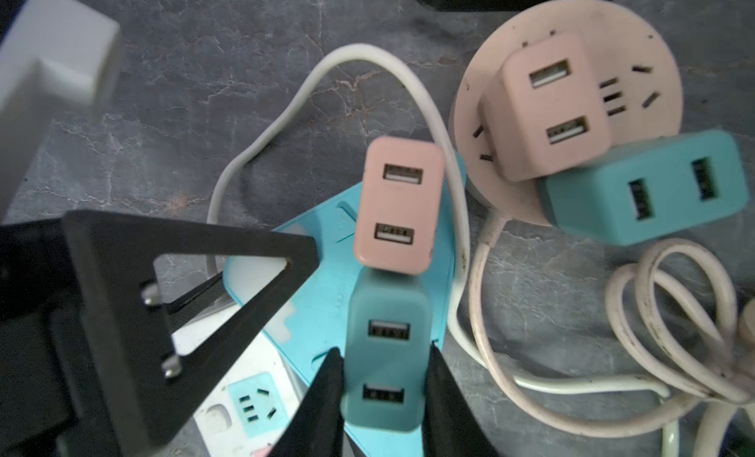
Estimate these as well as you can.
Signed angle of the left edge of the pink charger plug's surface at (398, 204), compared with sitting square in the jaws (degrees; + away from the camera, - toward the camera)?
3
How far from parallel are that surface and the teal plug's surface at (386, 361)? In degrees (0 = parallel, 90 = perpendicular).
2 degrees
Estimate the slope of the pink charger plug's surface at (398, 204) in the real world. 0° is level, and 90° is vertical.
5 degrees
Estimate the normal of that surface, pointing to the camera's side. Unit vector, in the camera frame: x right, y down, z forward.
x=-0.05, y=0.11, z=-0.99
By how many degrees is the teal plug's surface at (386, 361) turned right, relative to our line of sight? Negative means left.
-3
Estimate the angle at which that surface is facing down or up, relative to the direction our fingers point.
24 degrees up
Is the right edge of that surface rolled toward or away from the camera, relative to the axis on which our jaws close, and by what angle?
4 degrees toward the camera
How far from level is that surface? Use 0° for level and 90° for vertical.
5 degrees
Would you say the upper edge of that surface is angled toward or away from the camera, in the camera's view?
Toward the camera
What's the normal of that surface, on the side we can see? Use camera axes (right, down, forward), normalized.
x=-0.07, y=0.09, z=-0.99
